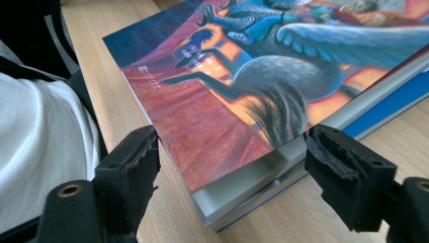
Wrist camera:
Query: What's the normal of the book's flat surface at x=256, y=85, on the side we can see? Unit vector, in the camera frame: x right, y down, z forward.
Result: [-0.13, -0.54, -0.83]
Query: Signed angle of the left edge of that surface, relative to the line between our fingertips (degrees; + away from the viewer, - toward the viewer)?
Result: 8
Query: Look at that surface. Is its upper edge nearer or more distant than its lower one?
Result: More distant
